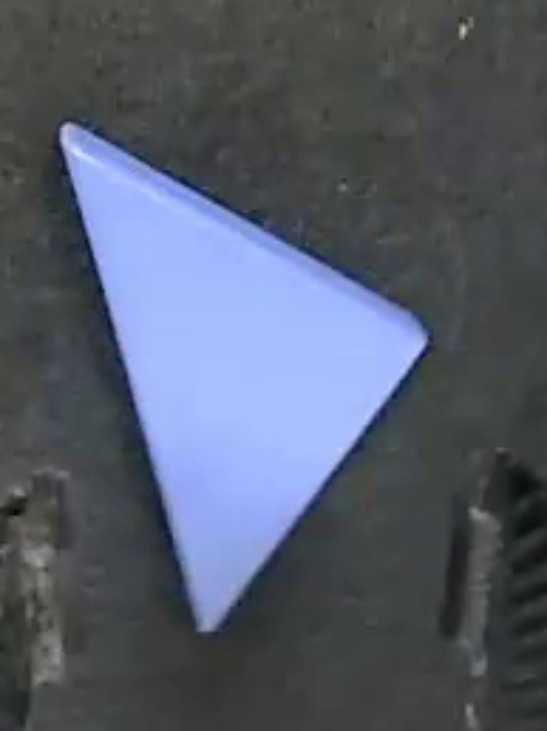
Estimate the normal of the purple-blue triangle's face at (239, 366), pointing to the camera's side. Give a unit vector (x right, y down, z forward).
(0.17, 0.45, -0.88)
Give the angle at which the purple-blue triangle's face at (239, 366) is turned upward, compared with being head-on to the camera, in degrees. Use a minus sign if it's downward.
-27
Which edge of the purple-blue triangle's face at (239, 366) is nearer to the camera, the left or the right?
The left edge.
